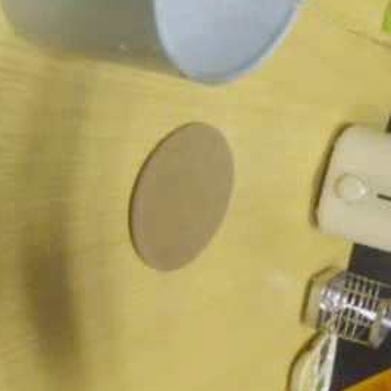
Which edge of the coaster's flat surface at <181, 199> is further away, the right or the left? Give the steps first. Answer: Normal (right, down, forward): (0.75, 0.30, -0.59)
Result: right
